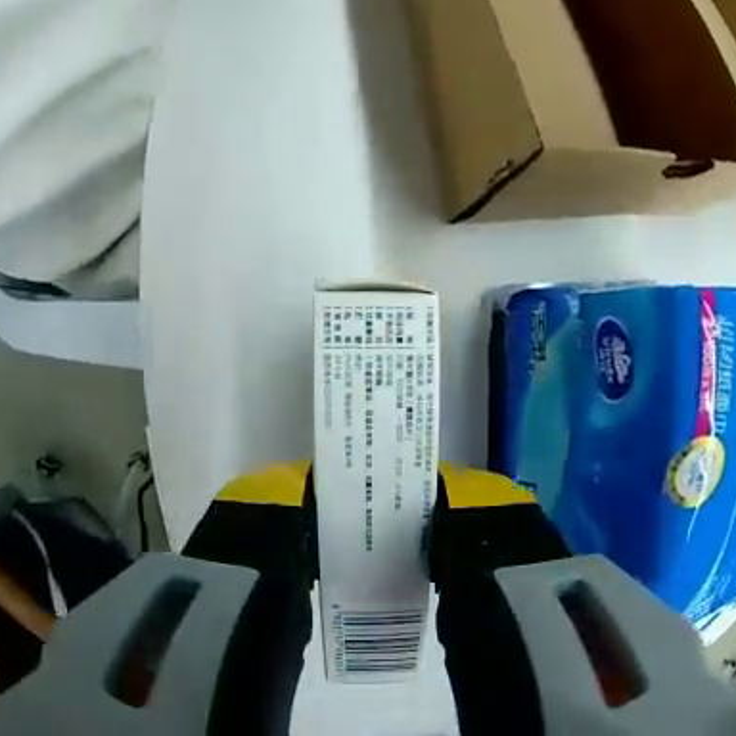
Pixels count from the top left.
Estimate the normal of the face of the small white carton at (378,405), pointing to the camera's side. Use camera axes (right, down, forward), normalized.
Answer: x=0.03, y=0.08, z=-1.00
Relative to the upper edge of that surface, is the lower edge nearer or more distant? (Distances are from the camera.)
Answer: more distant
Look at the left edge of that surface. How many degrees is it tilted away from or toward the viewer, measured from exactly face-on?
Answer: 3° toward the viewer
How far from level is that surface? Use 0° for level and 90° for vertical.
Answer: 5°
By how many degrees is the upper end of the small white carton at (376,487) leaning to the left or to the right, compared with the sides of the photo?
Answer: 2° to the right
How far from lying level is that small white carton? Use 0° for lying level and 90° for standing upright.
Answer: 7°
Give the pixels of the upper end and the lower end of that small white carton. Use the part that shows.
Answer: (381,284) and (368,683)
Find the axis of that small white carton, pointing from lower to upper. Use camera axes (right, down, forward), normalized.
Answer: x=0.02, y=-1.00, z=0.01
